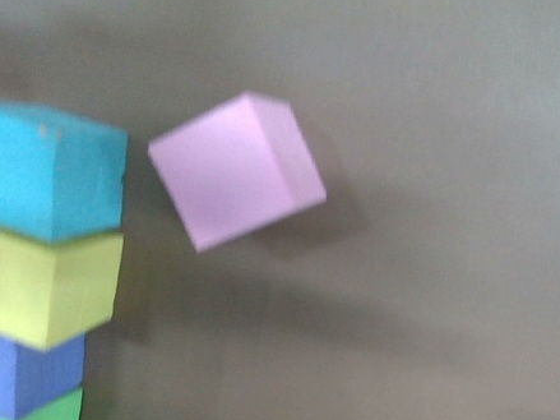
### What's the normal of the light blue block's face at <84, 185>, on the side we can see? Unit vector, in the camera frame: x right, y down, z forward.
x=0.90, y=0.27, z=-0.33

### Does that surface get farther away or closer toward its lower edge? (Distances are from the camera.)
farther away

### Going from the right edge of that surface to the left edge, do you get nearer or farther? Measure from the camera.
nearer

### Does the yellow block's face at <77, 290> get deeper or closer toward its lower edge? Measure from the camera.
deeper

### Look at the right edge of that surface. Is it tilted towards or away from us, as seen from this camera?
away

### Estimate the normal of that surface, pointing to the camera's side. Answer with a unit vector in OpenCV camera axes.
x=0.89, y=0.30, z=-0.34

